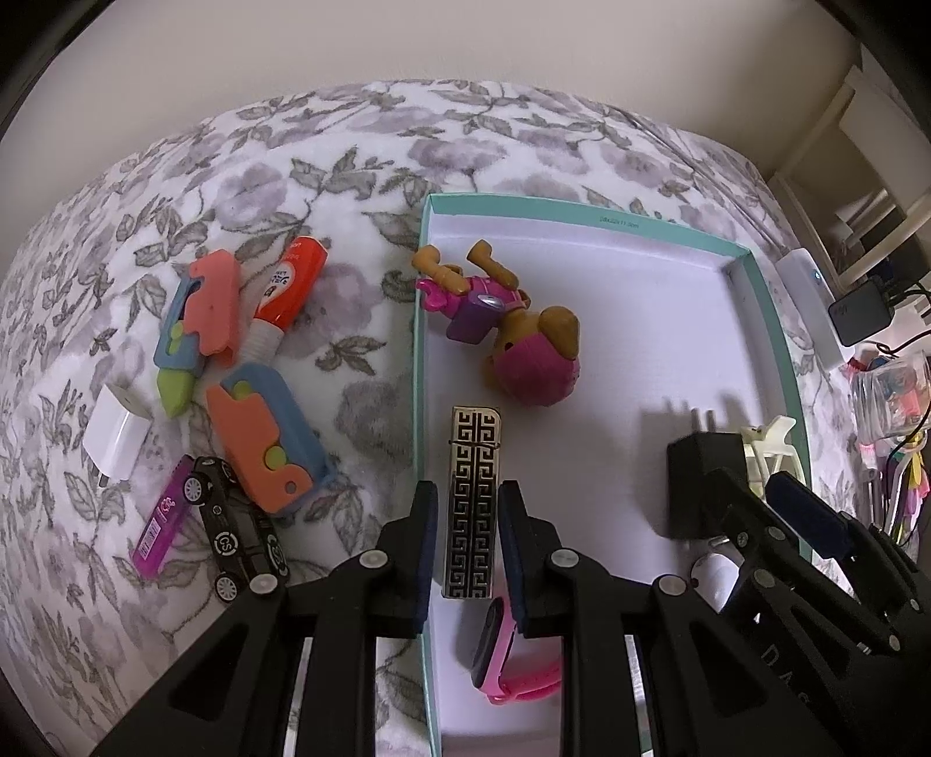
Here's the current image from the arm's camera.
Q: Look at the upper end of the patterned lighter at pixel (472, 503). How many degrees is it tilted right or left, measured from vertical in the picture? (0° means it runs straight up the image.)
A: 2° right
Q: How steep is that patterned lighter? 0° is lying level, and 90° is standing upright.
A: 0°
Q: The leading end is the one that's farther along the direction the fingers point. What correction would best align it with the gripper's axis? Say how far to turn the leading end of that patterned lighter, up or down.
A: turn it 59° down
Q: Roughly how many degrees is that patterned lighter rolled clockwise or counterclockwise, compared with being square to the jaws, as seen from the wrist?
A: 2° clockwise
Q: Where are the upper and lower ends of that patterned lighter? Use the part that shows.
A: (475, 407) and (469, 599)
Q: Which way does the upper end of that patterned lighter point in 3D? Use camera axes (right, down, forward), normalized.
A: x=0.03, y=-0.94, z=0.33
